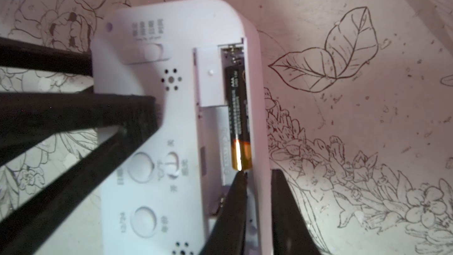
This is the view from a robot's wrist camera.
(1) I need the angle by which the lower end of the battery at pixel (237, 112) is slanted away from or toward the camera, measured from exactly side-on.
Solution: 11° away
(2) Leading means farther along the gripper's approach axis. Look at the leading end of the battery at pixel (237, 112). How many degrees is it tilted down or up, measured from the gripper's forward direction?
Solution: 62° up
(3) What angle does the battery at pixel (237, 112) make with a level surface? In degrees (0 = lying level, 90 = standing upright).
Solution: 0°
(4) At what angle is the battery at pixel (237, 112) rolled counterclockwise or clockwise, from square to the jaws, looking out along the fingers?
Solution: 7° counterclockwise
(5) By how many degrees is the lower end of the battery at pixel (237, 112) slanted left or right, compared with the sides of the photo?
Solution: 5° right
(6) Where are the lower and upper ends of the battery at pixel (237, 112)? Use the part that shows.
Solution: (242, 170) and (233, 59)
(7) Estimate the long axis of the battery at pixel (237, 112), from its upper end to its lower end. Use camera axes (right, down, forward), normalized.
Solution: (0.11, 0.97, 0.23)
